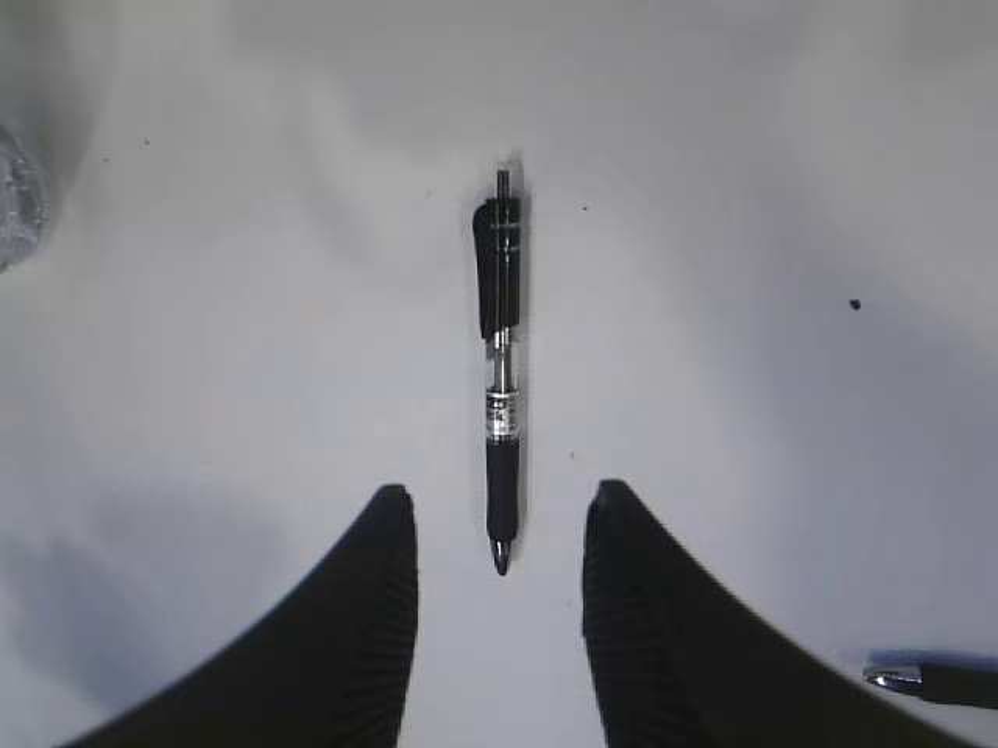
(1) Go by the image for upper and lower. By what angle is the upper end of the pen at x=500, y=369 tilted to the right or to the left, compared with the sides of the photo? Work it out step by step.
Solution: Ends: upper x=496, y=169; lower x=503, y=574
Result: 1° to the left
